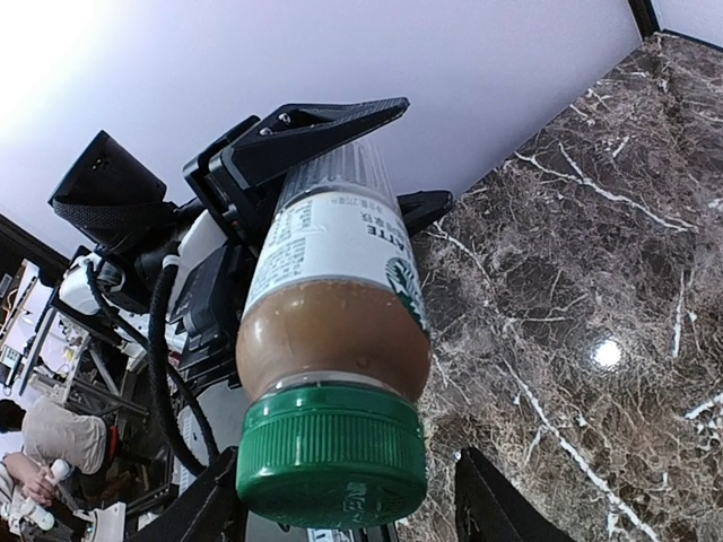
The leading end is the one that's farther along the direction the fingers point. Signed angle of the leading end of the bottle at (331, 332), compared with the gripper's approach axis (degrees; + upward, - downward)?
19
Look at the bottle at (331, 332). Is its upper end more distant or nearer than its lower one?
More distant.
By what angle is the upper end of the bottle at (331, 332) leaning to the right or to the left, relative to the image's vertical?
2 degrees right.
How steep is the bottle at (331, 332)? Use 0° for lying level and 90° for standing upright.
3 degrees.
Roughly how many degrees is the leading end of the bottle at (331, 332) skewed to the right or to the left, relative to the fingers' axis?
0 degrees.
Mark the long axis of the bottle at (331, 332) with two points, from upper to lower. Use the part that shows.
(339, 138) and (327, 527)
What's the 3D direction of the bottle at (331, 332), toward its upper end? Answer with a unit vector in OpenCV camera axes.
x=-0.03, y=-0.70, z=0.71
